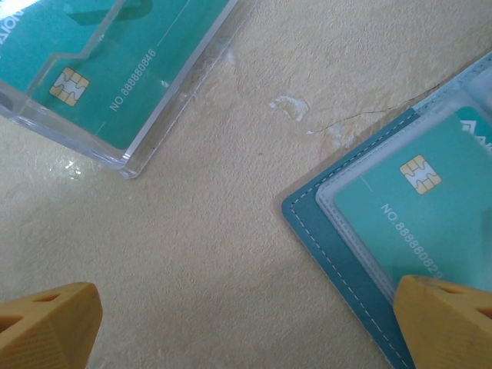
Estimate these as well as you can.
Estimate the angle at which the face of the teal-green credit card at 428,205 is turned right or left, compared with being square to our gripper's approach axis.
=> left by 17 degrees
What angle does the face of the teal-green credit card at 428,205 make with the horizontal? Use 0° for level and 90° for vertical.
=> 3 degrees
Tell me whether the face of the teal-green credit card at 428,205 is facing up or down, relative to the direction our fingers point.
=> up
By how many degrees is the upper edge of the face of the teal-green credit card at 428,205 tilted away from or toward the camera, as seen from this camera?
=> away by 5 degrees
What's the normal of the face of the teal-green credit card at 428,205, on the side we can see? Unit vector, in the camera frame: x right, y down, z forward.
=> (-0.24, -0.15, -0.96)
